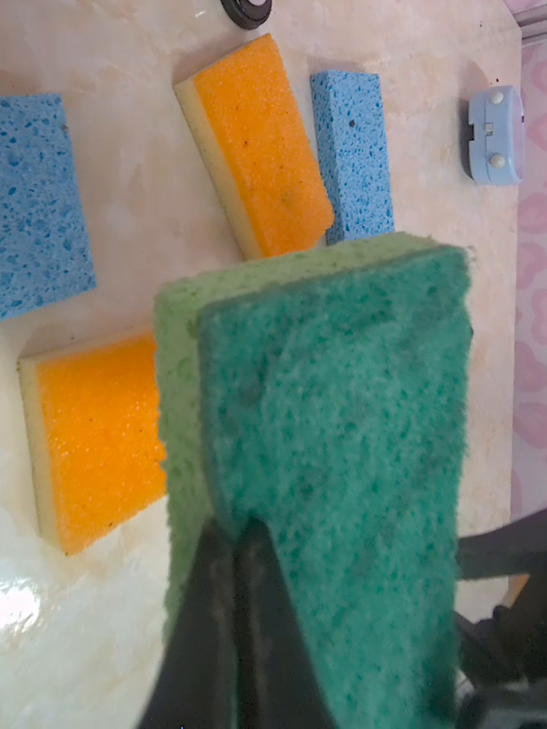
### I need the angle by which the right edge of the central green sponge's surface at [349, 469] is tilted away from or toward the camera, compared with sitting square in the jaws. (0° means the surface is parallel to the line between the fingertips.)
35° away

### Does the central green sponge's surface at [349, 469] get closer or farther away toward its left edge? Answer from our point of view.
closer

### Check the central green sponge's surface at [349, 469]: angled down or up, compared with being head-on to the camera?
down

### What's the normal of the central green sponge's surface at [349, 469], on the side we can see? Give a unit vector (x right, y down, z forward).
[0.64, 0.27, -0.72]

